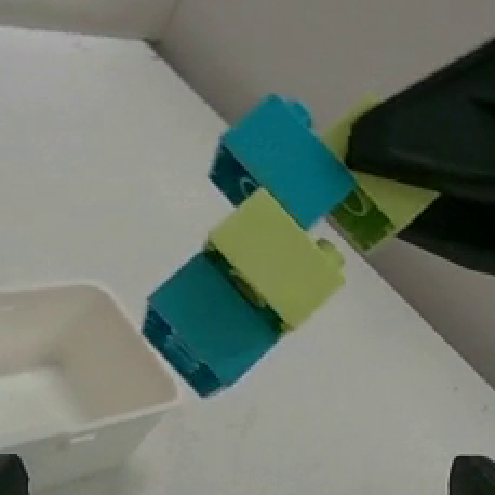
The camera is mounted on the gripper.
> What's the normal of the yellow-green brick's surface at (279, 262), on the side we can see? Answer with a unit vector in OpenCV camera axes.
[0.10, -0.17, -0.98]
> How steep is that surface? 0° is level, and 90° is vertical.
50 degrees.
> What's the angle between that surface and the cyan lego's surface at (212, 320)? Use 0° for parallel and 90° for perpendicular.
3 degrees.
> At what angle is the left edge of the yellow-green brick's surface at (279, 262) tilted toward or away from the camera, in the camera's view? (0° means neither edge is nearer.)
8 degrees toward the camera.
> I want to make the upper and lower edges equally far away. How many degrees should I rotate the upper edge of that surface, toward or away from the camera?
Turn it 9 degrees toward the camera.
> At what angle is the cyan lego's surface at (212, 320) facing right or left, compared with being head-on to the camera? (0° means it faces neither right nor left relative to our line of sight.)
2 degrees right.
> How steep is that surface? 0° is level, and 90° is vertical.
48 degrees.
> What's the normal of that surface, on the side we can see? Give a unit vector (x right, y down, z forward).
[0.08, -0.22, -0.97]
